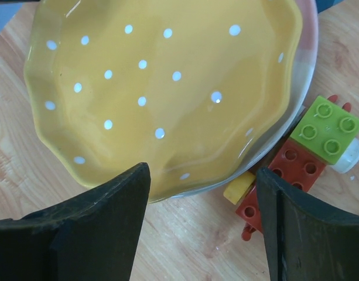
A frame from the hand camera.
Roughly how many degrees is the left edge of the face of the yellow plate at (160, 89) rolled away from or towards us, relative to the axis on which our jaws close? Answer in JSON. {"direction": "away", "degrees": 13}
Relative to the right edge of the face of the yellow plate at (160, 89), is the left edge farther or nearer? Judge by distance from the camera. farther
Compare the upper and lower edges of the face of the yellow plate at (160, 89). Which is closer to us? lower
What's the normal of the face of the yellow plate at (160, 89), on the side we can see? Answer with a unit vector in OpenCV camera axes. x=-0.37, y=-0.07, z=-0.93
